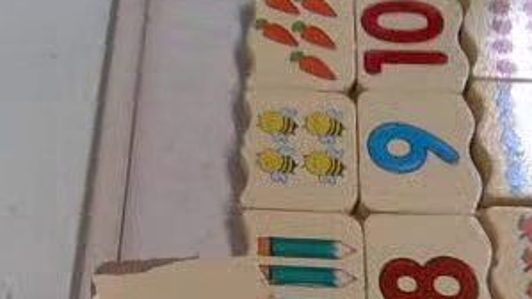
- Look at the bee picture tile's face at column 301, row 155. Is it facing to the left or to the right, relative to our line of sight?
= To the right.
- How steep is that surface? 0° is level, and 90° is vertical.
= 2°.
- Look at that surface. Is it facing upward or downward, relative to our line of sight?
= Upward.
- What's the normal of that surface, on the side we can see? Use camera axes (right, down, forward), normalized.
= [0.09, -0.60, -0.80]
